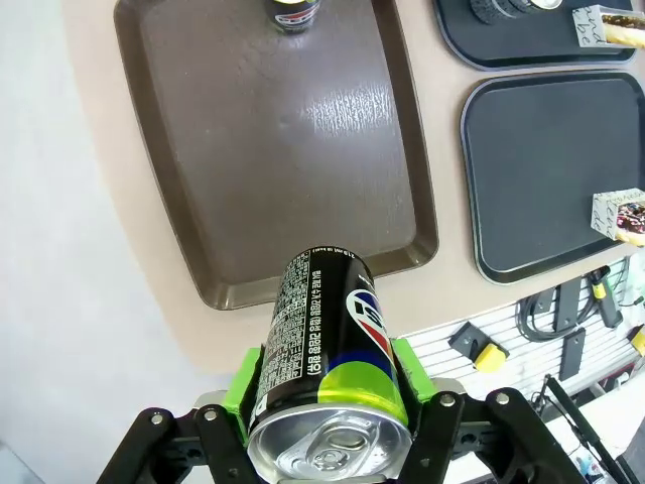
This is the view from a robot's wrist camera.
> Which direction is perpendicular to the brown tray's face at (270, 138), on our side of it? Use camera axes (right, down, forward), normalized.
[0.05, 0.37, -0.93]
